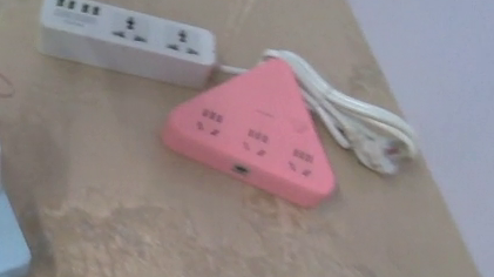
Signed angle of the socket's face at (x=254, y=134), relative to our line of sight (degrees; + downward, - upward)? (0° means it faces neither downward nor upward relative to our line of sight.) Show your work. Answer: Normal (right, down, forward): [0.37, -0.48, -0.79]
Result: -32
